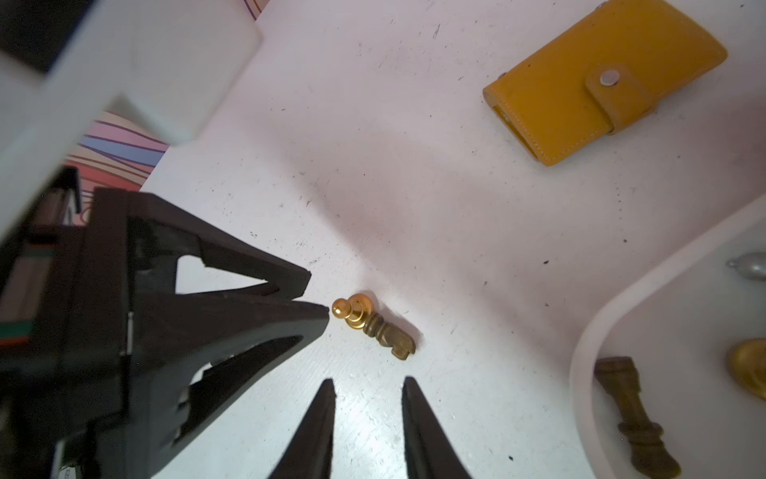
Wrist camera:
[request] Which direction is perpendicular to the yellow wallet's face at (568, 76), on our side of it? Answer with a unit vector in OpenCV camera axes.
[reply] [-0.33, -0.21, -0.92]
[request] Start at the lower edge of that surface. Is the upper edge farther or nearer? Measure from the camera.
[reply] Farther
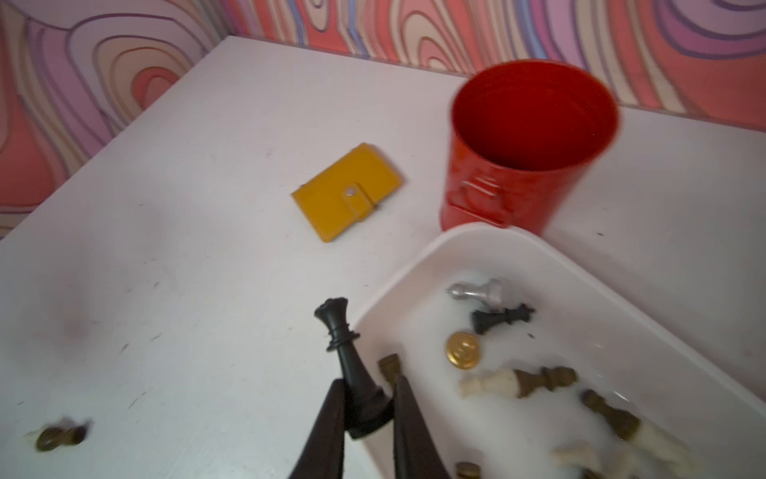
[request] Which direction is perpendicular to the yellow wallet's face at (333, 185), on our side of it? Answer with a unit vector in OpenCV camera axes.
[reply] [-0.09, -0.42, -0.90]
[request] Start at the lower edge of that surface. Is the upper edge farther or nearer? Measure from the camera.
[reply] Farther
